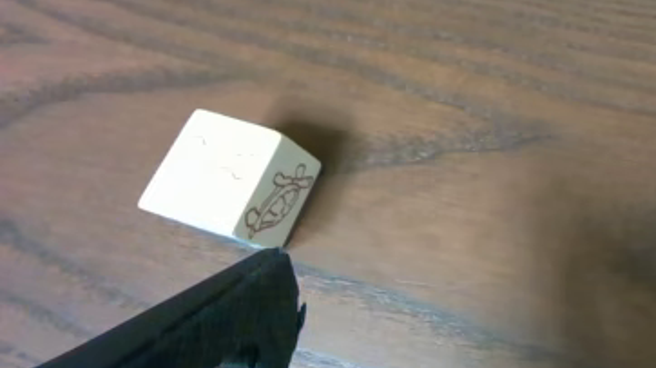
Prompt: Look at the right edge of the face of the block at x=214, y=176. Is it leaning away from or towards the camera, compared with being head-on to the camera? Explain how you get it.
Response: Normal (right, down, forward): (-0.40, -0.29, -0.87)
Result: Towards

